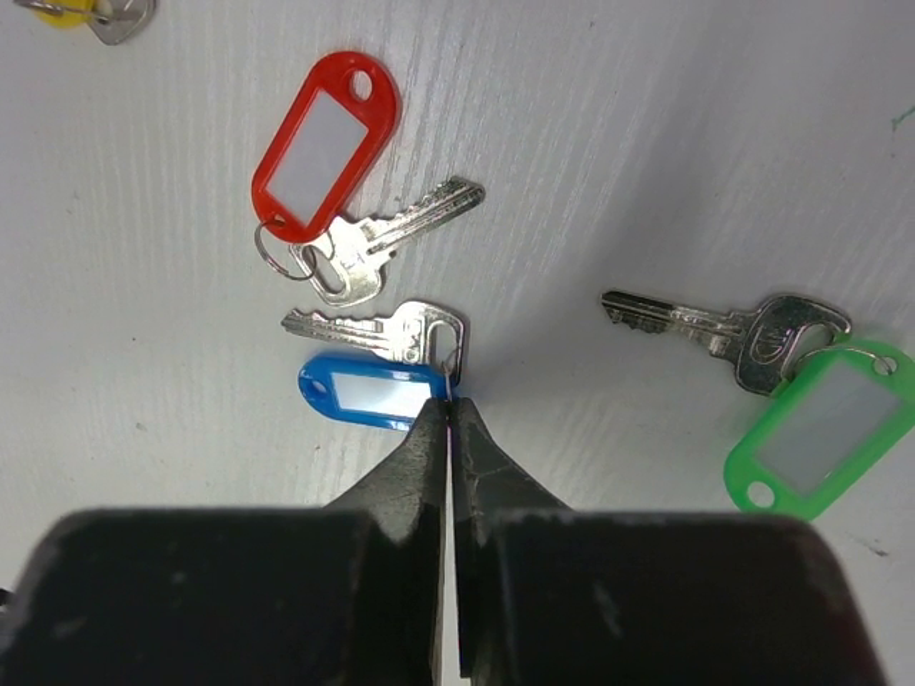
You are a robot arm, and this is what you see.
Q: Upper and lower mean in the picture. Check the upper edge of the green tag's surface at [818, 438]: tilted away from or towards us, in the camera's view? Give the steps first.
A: Normal (right, down, forward): [-0.59, 0.16, -0.79]
Result: Towards us
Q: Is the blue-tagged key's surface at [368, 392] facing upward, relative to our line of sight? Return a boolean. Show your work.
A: Normal (right, down, forward): [-0.24, 0.46, -0.86]
Result: False
